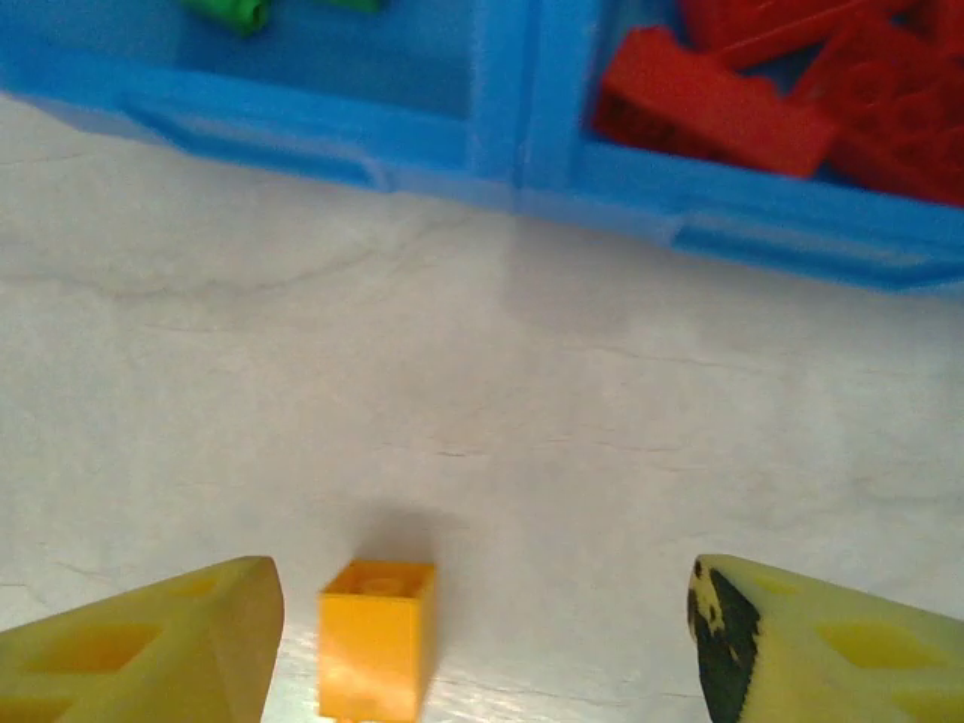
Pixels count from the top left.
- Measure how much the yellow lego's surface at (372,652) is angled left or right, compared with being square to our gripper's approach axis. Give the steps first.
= Normal (right, down, forward): x=-0.12, y=-0.01, z=-0.99
Fingers: x=-0.01, y=-0.44, z=0.90
Result: Left by 8 degrees
